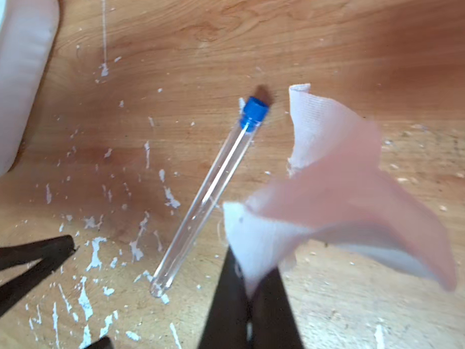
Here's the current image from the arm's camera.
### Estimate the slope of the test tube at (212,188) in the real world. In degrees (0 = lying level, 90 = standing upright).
7°.

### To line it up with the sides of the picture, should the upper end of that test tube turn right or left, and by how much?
Turn it 29° left.

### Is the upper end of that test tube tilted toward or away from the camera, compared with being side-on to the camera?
Toward.

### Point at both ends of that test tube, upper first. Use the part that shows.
(261,101) and (152,294)

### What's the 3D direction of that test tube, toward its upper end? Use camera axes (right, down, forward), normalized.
x=0.47, y=-0.75, z=-0.47

